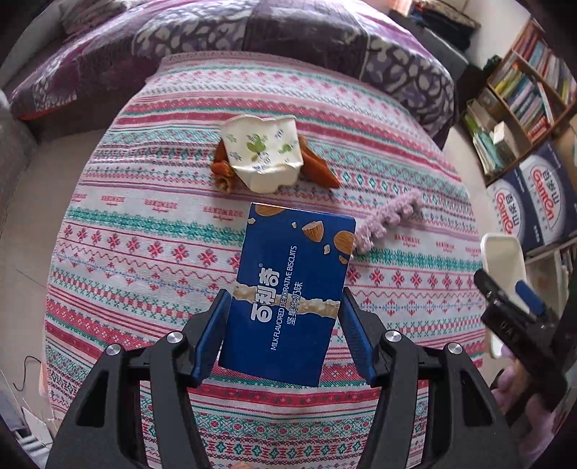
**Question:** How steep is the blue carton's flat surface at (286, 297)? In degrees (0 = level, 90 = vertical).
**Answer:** 15 degrees

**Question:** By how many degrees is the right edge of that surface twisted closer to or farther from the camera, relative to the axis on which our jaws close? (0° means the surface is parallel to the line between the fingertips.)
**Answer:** closer to the camera by 5 degrees

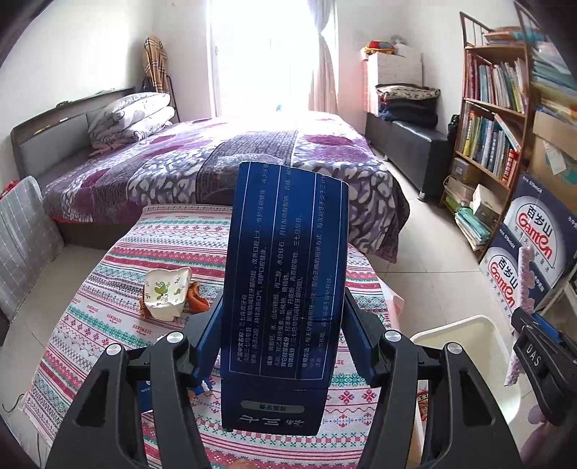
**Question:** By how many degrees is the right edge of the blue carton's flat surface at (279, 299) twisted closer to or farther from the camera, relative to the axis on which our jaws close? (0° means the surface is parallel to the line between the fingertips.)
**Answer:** farther from the camera by 2 degrees

